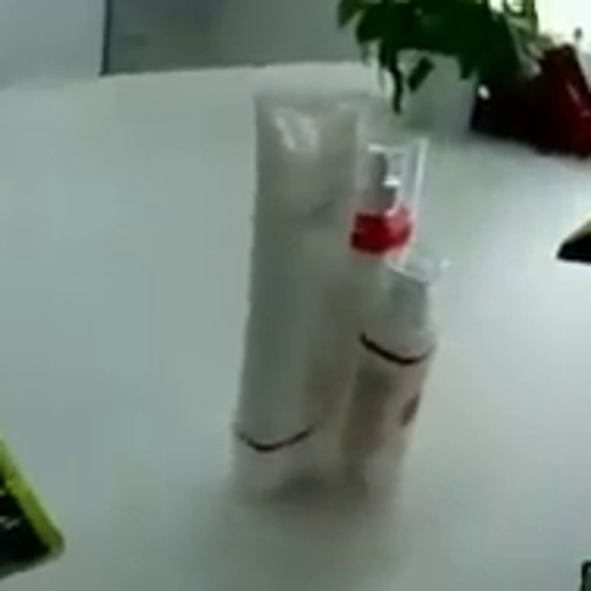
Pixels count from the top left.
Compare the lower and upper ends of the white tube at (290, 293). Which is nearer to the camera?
The upper end.
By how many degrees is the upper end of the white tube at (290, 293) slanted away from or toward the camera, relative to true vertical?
Away from the camera by 2 degrees.
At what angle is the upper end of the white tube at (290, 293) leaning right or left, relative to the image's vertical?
Right by 8 degrees.
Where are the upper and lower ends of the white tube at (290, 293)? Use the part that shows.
(314, 93) and (260, 493)
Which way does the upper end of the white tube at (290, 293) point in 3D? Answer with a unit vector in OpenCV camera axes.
x=0.12, y=-0.90, z=-0.43
